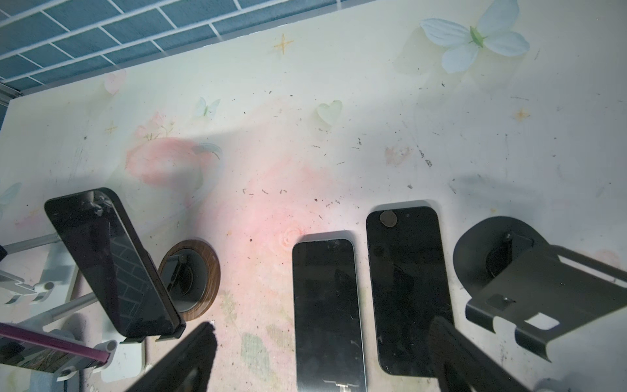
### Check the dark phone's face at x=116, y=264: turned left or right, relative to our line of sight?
Left.

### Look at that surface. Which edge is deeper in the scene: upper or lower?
Lower.

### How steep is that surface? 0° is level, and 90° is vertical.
34°.

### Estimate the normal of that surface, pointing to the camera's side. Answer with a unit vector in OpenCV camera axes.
x=-0.13, y=0.31, z=-0.94

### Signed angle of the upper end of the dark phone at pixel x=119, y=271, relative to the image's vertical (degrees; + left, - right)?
30

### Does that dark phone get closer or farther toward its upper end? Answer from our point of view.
Closer.

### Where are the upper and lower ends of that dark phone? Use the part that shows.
x=73, y=192 and x=160, y=343

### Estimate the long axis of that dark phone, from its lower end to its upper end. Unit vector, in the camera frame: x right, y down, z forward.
x=-0.23, y=-0.93, z=-0.27

